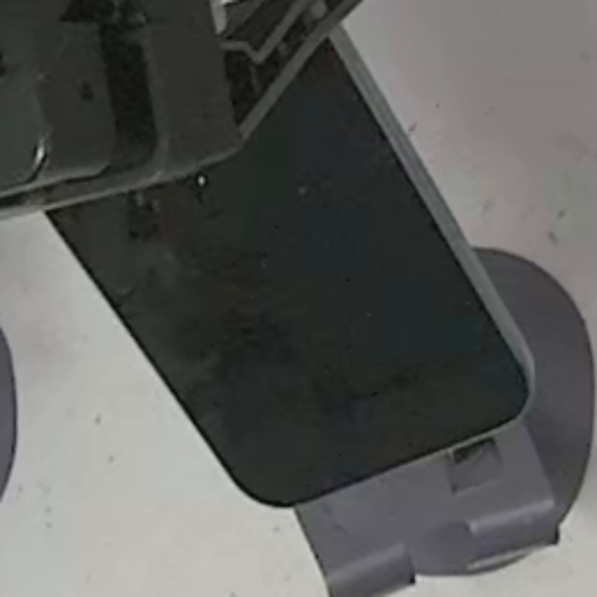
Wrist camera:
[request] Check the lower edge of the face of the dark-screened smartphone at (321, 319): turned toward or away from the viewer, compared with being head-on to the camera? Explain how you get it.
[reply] Normal (right, down, forward): [-0.03, 0.62, -0.78]
Result: Away from the viewer
